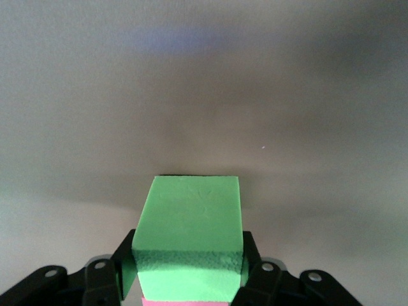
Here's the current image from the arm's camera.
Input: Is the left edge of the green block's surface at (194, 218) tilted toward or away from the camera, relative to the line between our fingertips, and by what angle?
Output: 0°
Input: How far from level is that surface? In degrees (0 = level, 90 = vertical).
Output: 88°
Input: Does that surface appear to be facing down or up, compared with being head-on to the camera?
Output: up
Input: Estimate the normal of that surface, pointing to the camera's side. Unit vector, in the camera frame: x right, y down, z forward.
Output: x=-0.02, y=-0.78, z=-0.62
